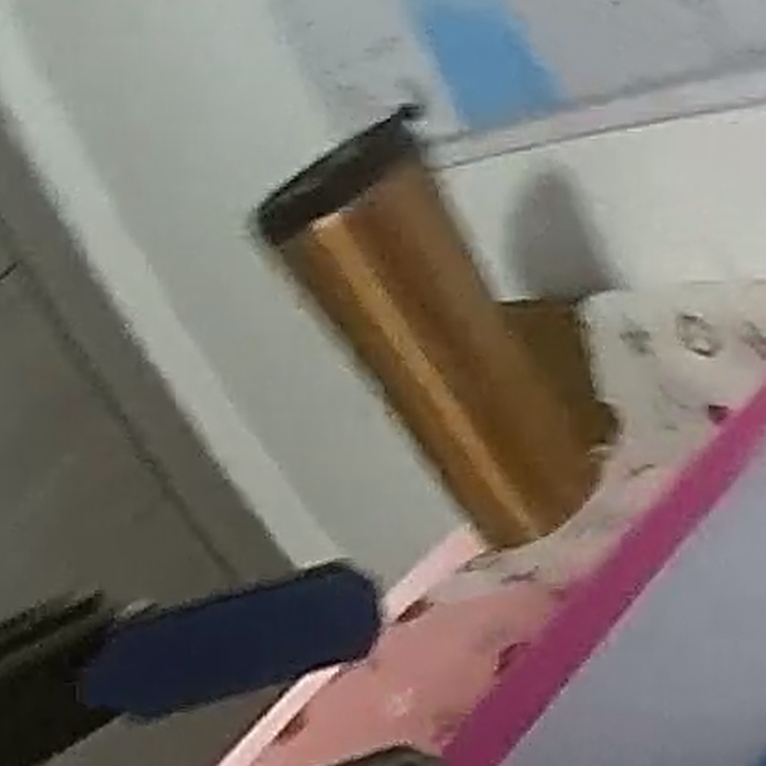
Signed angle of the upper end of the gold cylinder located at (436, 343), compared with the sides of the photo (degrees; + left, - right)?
33
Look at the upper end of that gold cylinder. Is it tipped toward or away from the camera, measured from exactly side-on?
Toward
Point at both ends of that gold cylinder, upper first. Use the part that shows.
(320, 159) and (558, 525)
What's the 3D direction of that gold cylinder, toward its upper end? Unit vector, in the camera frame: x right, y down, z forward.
x=-0.55, y=-0.76, z=-0.34
